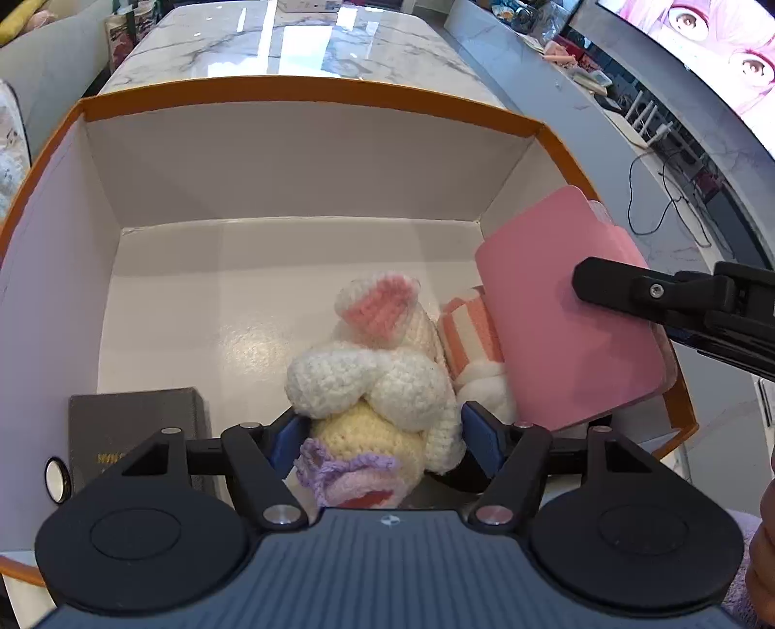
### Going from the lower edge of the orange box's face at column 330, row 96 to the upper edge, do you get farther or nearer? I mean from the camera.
Nearer

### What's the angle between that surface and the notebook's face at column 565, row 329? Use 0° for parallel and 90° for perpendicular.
86 degrees

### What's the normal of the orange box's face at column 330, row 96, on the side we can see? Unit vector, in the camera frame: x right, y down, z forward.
[0.23, 0.85, -0.47]

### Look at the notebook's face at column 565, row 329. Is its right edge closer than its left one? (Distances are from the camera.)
Yes

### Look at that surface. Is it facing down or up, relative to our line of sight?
Up

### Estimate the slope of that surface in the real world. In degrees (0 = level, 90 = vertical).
66 degrees

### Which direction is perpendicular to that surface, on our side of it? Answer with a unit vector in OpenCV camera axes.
[-0.77, -0.21, -0.61]

